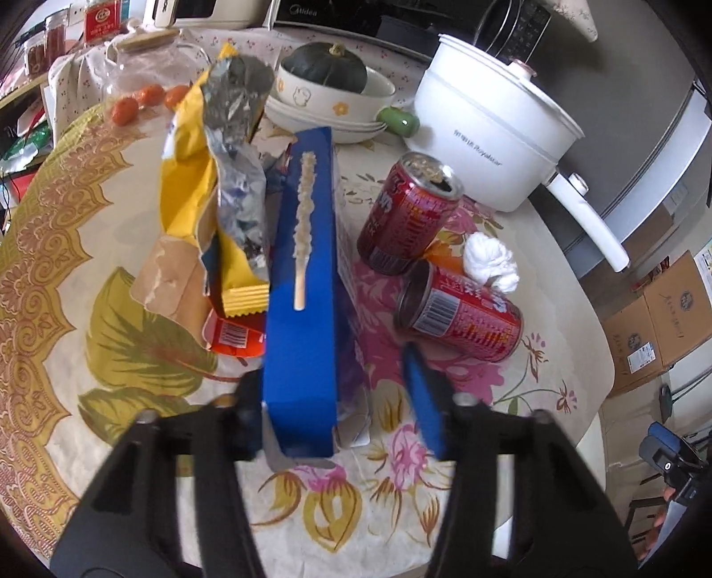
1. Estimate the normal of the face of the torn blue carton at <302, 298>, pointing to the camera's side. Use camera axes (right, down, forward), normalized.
(0.02, -0.49, -0.87)
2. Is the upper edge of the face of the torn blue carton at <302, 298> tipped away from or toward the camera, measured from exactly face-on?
away from the camera
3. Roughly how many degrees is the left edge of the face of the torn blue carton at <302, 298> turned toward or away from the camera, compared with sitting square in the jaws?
away from the camera by 2 degrees
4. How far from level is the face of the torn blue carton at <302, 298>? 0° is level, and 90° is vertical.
17 degrees
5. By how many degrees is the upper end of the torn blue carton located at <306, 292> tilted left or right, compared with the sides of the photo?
0 degrees
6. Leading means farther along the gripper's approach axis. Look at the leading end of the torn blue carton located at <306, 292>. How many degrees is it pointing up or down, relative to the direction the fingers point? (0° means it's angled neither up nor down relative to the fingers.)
up by 44 degrees
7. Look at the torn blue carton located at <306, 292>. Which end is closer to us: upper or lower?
the lower end
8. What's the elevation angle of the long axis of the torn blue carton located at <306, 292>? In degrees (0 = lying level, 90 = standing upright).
1 degree
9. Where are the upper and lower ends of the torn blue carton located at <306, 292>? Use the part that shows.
<310, 127> and <312, 457>
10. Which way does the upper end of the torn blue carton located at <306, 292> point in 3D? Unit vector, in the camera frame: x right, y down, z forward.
(-0.09, -0.88, 0.47)
